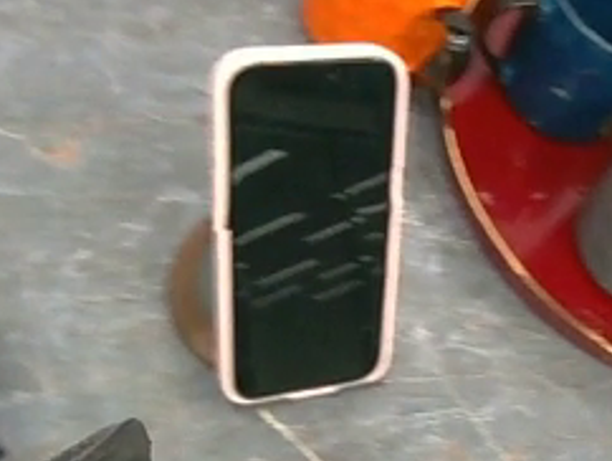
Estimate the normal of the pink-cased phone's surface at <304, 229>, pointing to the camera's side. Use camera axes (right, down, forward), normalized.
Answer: x=0.32, y=0.40, z=-0.86
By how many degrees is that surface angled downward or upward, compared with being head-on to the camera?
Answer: 25° downward
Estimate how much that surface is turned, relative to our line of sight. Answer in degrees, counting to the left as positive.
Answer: -20
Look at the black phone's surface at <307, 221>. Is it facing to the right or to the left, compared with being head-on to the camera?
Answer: to the right
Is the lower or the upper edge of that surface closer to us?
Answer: the upper edge
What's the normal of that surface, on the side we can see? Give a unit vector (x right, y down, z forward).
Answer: x=0.32, y=0.40, z=-0.86
